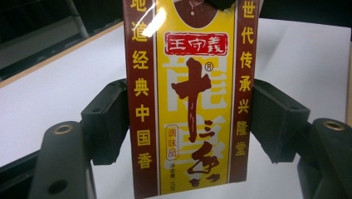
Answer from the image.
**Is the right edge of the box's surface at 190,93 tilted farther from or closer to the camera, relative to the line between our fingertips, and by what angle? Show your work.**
Normal (right, down, forward): (0.16, 0.17, -0.97)
Line between the fingertips: (1.00, 0.00, 0.00)
Result: farther from the camera by 9 degrees

